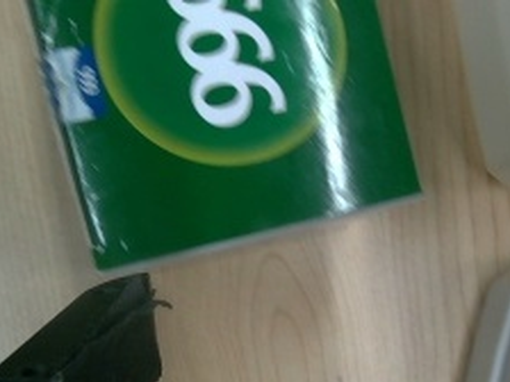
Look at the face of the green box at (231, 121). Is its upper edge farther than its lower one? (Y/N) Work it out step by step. Normal (right, down, forward): (0.03, -0.14, -0.99)
Result: Y
